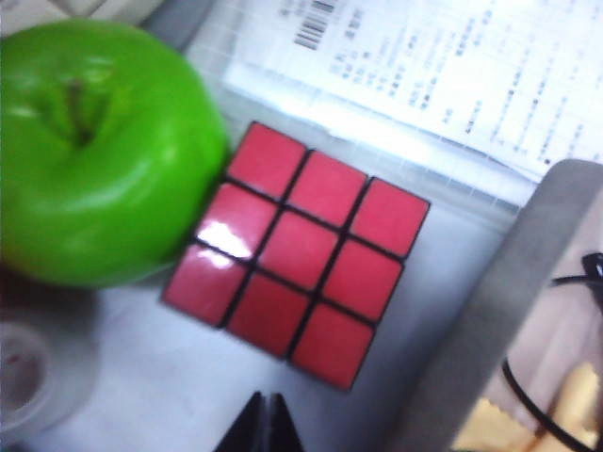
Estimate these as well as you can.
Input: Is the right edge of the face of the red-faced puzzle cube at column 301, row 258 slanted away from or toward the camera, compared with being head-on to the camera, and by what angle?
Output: 0°
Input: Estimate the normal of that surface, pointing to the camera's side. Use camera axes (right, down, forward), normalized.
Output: (0.00, -0.15, -0.99)
